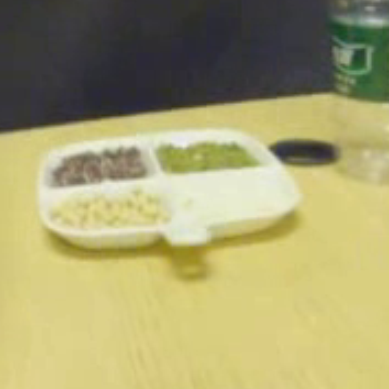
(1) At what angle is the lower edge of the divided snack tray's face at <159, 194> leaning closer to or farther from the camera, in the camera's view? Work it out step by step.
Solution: Normal (right, down, forward): (-0.06, -0.89, -0.44)
Result: closer to the camera by 64 degrees
